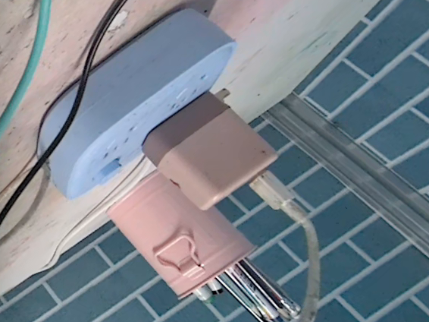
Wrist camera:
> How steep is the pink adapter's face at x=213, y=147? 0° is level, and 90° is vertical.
89°
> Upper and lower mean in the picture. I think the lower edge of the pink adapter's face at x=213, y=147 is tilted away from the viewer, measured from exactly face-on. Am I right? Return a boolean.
false
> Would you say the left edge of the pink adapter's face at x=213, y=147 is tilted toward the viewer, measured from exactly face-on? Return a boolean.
true
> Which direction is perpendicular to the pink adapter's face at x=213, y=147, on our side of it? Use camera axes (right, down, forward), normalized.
[0.22, -0.28, -0.93]
